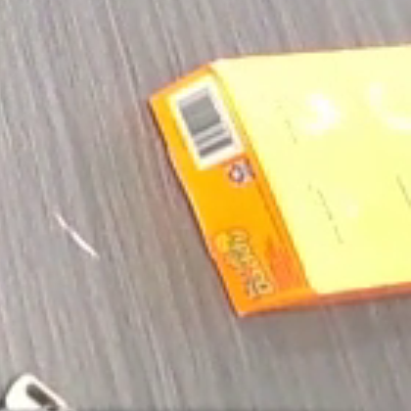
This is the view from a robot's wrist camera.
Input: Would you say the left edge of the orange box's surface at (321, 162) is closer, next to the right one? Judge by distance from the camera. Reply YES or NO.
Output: YES
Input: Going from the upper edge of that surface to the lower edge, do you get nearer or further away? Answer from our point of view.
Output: Nearer.
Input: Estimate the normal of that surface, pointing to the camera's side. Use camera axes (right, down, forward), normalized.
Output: (0.64, -0.33, -0.69)
